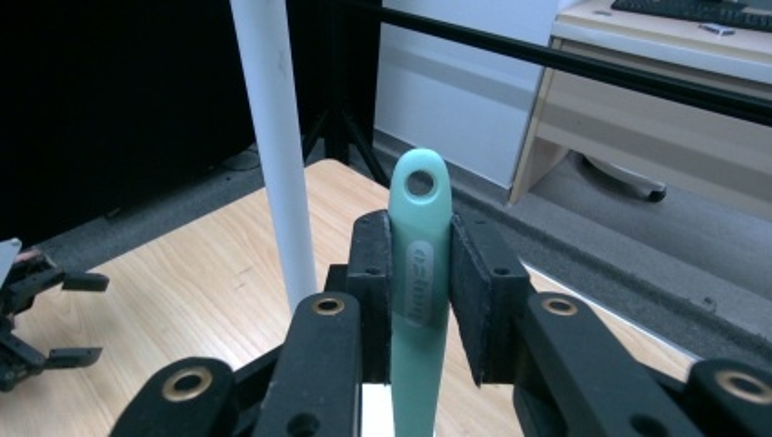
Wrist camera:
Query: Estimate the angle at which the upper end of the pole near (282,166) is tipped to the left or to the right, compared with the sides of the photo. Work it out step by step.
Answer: Ends: upper (256,0); lower (305,313)
Result: 9 degrees to the left
